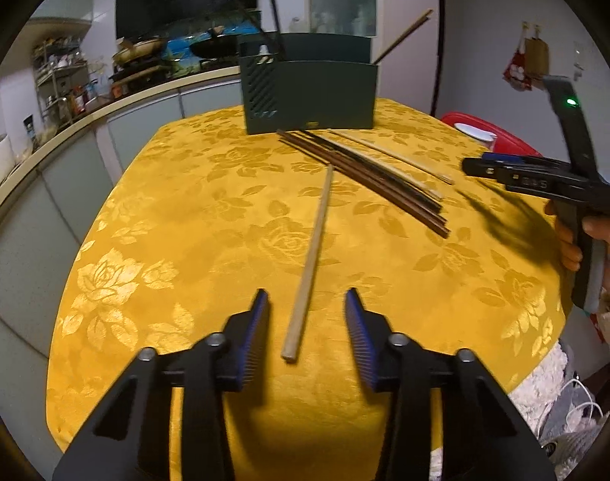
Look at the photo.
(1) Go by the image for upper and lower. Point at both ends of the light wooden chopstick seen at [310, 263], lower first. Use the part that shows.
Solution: [287, 362] and [332, 165]
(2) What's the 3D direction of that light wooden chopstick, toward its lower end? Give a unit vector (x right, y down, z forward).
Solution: (-0.18, 0.66, -0.73)
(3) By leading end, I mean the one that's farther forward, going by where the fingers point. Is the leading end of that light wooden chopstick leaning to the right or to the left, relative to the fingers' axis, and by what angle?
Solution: right by 12°
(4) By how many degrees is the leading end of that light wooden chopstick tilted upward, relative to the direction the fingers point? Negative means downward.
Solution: 26
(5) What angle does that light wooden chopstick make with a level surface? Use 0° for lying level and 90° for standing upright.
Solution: 3°
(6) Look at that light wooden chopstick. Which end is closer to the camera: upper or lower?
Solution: lower
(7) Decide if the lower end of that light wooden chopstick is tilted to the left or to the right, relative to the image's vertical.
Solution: left
